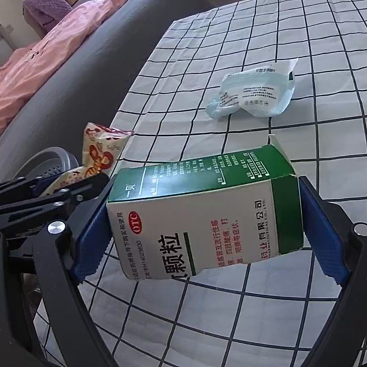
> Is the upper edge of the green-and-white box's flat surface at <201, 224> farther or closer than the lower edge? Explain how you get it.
Normal (right, down, forward): [-0.05, 0.15, -0.99]
Result: closer
